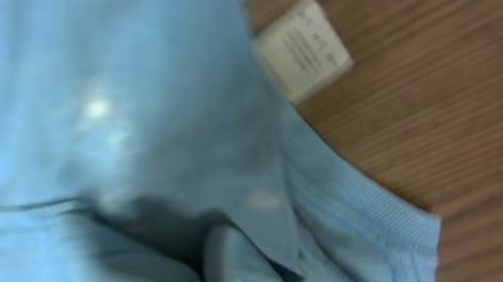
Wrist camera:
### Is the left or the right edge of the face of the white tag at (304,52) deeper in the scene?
the right edge

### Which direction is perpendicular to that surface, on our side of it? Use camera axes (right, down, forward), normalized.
(0.12, 0.26, -0.96)

